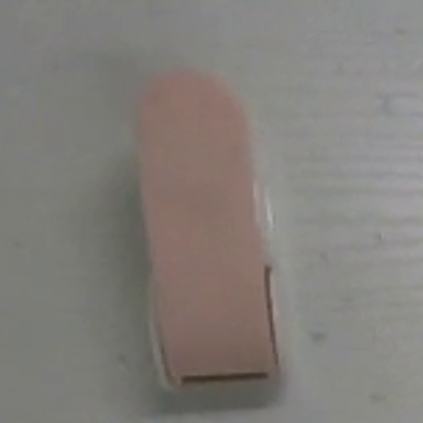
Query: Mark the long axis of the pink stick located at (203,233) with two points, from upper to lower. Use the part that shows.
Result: (184,70) and (221,386)
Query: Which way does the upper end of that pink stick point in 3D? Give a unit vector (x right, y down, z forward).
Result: x=-0.06, y=-1.00, z=0.06
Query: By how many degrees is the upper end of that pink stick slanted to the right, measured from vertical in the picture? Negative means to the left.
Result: -7
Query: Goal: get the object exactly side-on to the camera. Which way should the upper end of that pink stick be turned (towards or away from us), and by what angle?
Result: Turn it 3° towards us
